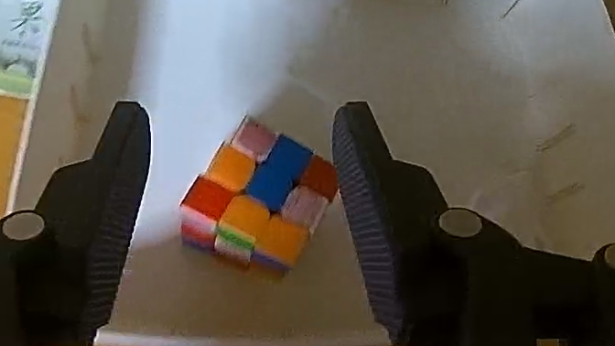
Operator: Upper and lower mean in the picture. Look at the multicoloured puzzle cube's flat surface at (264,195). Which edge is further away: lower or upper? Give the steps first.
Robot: Normal (right, down, forward): [0.27, -0.31, -0.91]
Result: The upper edge
